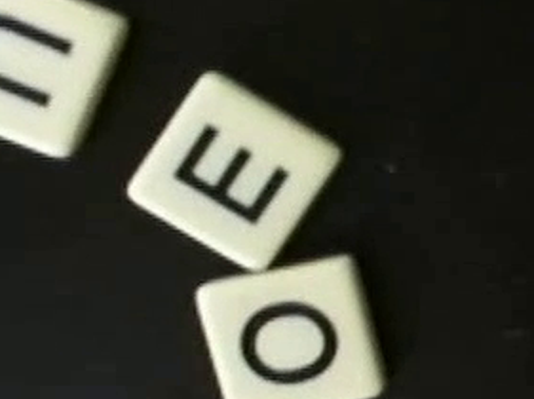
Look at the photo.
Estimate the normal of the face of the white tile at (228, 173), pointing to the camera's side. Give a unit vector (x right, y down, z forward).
(-0.26, 0.20, -0.94)
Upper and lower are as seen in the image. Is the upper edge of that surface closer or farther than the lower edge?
Closer.
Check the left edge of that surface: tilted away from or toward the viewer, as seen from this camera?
Away.
